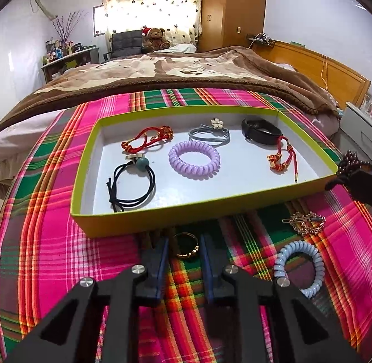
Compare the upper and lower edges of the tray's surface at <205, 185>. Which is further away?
the upper edge
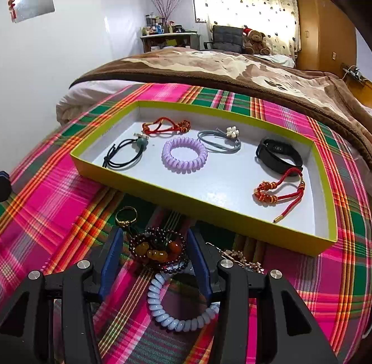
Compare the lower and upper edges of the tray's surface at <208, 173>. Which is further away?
the upper edge
